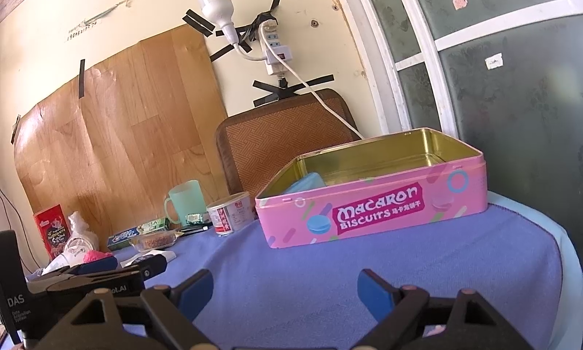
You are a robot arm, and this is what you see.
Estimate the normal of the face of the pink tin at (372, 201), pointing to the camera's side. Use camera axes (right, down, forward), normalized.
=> [-0.22, 0.27, -0.94]
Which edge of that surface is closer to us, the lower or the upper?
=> The upper edge
